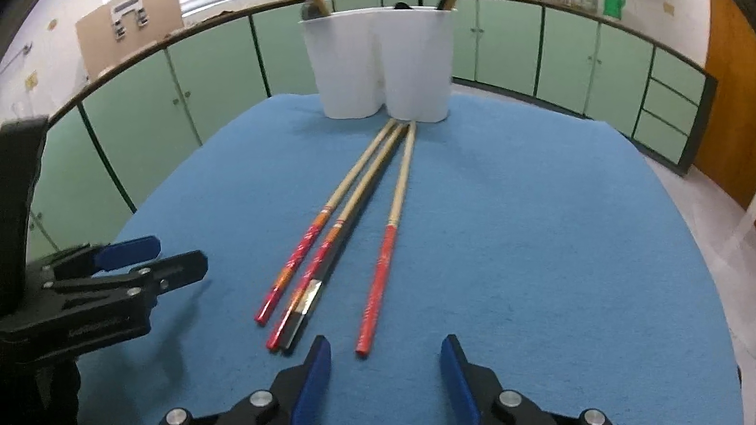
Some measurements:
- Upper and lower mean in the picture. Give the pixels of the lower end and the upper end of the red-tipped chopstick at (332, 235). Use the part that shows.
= (268, 349) and (403, 125)
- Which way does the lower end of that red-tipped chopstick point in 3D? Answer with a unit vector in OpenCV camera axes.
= [-0.32, 0.63, -0.70]
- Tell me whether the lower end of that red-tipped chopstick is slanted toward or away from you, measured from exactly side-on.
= toward
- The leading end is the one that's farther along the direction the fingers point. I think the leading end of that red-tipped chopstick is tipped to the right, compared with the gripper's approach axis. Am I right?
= yep
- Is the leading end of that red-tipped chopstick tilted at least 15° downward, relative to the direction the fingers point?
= nope
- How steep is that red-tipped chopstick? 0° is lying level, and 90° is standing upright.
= 0°
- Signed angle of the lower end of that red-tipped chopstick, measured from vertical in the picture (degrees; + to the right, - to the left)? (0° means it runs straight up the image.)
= -31
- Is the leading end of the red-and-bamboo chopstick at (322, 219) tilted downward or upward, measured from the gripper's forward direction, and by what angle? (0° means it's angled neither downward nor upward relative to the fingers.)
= 39° up
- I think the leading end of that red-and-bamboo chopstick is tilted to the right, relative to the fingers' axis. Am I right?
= yep
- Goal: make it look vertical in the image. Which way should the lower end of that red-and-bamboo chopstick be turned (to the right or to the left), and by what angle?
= turn it 34° right
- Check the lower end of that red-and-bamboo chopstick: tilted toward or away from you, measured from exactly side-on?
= toward
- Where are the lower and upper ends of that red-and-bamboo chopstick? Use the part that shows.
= (258, 324) and (393, 119)
